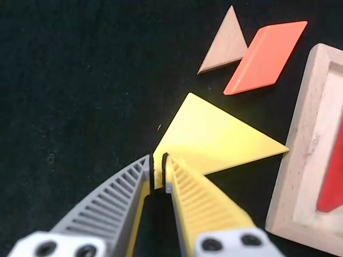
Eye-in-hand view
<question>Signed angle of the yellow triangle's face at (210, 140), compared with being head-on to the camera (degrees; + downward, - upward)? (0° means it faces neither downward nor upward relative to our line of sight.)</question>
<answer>-5</answer>
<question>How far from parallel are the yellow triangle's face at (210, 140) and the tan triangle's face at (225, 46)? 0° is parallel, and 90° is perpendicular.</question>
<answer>3 degrees</answer>
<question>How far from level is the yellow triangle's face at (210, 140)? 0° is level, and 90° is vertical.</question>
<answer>5 degrees</answer>
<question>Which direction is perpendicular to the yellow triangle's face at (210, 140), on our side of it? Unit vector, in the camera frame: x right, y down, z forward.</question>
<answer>(-0.01, -0.13, -0.99)</answer>
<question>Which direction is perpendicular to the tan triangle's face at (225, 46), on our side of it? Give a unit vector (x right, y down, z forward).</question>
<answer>(0.04, -0.11, -0.99)</answer>
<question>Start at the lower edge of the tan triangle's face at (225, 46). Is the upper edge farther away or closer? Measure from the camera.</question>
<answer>farther away</answer>
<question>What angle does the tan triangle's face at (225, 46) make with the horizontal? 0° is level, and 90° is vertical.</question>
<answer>2 degrees</answer>
